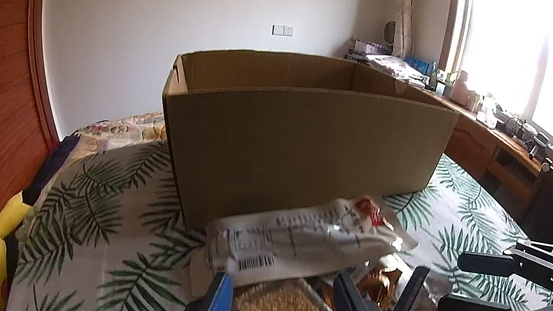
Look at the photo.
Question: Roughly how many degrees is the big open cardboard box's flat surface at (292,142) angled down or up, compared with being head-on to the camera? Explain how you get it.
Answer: Normal (right, down, forward): [0.31, 0.53, -0.79]
Result: Down by 32 degrees.

